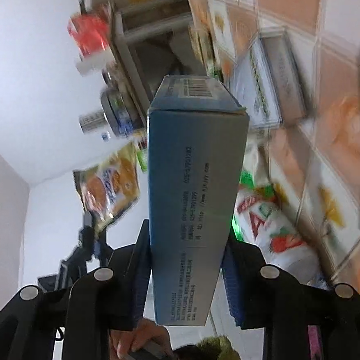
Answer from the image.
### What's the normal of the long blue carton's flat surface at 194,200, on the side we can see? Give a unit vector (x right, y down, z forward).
x=-0.02, y=0.51, z=-0.86

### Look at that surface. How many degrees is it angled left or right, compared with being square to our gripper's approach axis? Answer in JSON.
{"direction": "none", "degrees": 0}

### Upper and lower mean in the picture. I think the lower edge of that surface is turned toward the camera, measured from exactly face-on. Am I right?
no

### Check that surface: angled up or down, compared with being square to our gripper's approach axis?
down

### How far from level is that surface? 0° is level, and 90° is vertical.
84 deg

